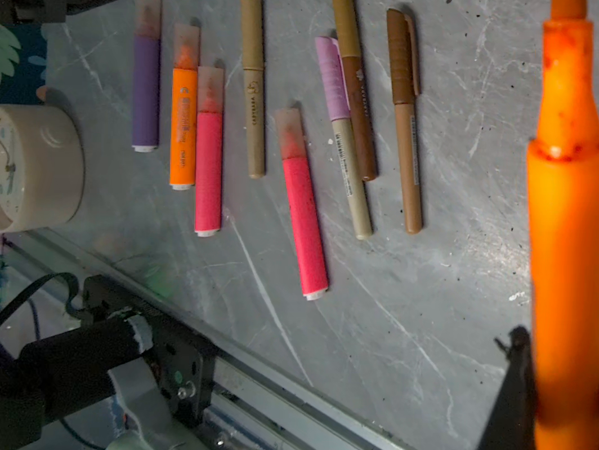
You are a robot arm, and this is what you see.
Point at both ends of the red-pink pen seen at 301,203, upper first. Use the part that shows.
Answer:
286,108 and 317,298
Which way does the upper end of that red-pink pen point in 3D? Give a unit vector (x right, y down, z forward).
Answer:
[-0.19, -0.98, 0.00]
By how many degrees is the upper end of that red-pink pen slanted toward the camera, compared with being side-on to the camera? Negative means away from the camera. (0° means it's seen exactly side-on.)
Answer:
-3
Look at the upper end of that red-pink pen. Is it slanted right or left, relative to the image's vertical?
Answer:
Left.
